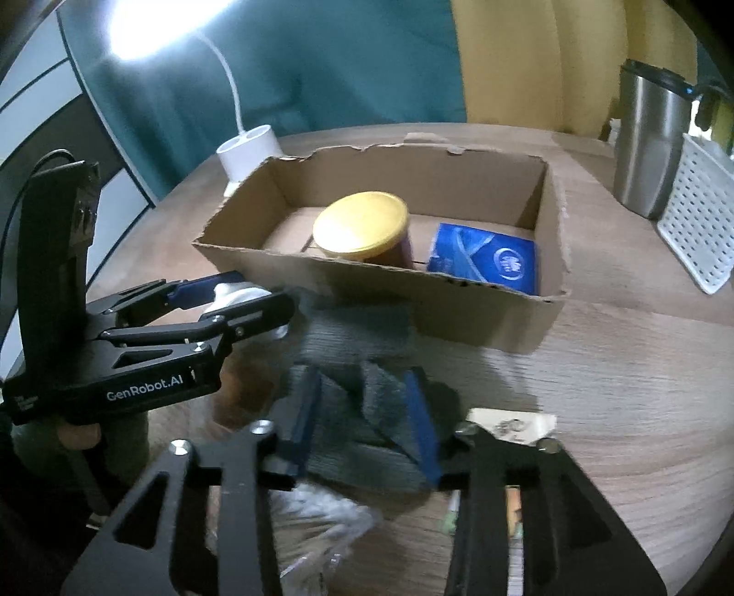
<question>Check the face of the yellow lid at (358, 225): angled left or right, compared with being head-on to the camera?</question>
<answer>Left</answer>
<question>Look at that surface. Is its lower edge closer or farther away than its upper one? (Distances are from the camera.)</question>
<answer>Closer</answer>
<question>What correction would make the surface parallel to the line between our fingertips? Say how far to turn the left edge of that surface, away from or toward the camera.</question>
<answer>Turn it 15 degrees toward the camera</answer>
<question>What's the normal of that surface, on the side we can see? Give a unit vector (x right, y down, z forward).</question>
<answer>[-0.25, -0.56, -0.79]</answer>
